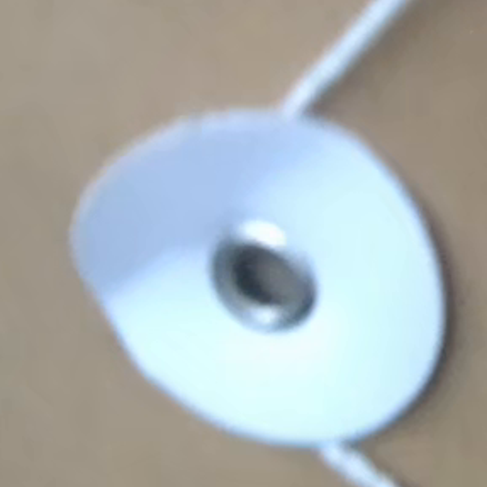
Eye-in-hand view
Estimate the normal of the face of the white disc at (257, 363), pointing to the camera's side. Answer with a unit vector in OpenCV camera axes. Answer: (-0.49, 0.40, -0.78)
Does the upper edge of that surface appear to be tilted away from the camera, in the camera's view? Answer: no
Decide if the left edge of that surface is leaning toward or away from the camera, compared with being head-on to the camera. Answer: away
